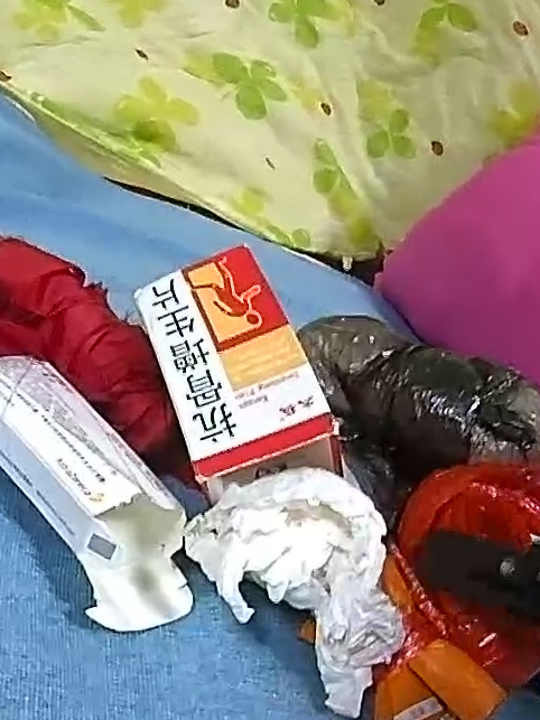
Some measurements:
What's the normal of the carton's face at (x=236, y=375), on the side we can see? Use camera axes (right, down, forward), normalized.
x=-0.16, y=-0.54, z=-0.83

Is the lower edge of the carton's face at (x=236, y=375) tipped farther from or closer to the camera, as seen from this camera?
closer

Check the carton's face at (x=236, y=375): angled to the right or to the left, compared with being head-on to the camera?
left

